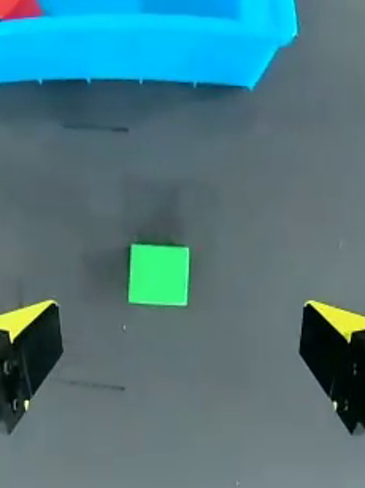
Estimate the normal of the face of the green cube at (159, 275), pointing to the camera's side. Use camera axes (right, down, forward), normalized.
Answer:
x=0.08, y=0.01, z=-1.00
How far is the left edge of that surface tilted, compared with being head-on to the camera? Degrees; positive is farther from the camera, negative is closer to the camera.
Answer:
-1
